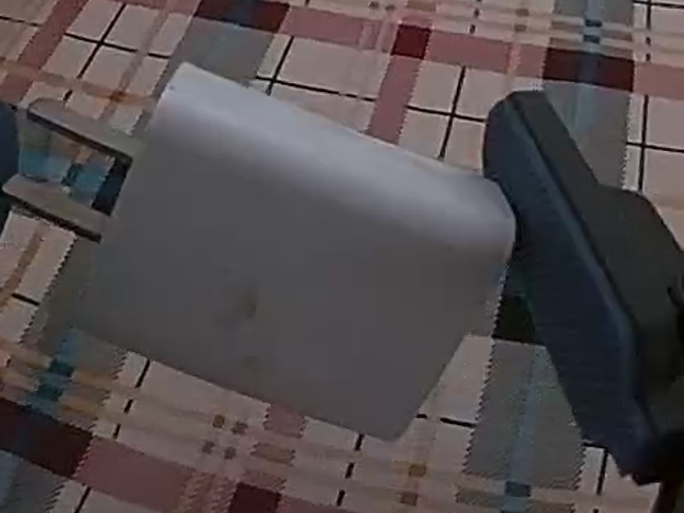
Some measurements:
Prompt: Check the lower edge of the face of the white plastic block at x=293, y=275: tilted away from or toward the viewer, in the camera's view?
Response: away

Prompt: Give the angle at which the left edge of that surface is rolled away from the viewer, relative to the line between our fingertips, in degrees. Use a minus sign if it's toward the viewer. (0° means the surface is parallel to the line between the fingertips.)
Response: 6

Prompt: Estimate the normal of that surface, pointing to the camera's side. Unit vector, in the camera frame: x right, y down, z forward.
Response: (0.00, 0.30, -0.95)

